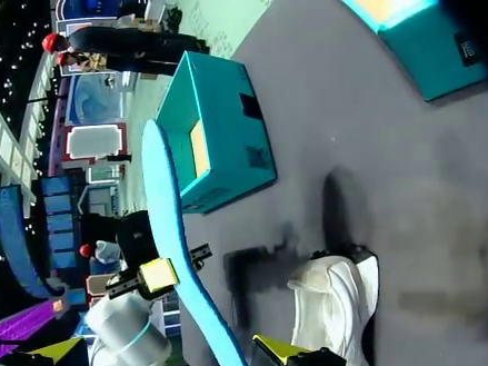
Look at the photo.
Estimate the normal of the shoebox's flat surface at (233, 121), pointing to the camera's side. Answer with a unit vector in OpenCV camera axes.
[0.55, -0.31, -0.78]
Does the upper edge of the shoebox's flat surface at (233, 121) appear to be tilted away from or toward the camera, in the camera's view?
Away.
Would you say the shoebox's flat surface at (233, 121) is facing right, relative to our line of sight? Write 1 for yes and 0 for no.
1
